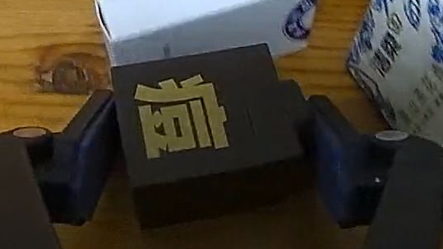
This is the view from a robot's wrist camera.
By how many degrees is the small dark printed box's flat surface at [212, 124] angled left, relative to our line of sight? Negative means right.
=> -1
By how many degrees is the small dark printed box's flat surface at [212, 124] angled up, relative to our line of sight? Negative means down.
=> 27
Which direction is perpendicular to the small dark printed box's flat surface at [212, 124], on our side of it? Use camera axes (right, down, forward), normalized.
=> (0.04, -0.46, -0.89)
